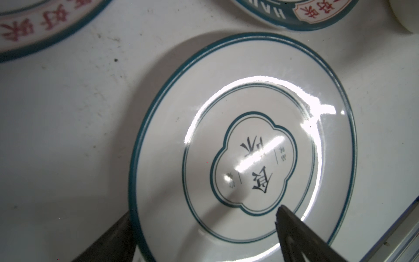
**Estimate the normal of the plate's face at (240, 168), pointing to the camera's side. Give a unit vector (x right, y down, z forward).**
x=0.30, y=0.13, z=-0.95

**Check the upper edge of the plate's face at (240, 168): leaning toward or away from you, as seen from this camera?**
Toward me

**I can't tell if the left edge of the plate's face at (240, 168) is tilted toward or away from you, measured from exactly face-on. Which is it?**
Toward me

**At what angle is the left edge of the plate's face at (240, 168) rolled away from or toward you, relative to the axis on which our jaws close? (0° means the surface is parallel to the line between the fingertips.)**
16 deg toward me

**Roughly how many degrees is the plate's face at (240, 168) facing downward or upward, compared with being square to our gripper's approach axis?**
20 deg upward

